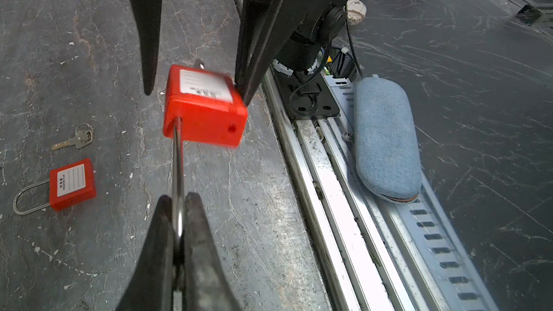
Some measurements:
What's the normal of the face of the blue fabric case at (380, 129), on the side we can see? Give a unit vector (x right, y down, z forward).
(0.03, -0.53, -0.85)
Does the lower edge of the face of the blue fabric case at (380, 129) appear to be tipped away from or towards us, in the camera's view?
Towards us.
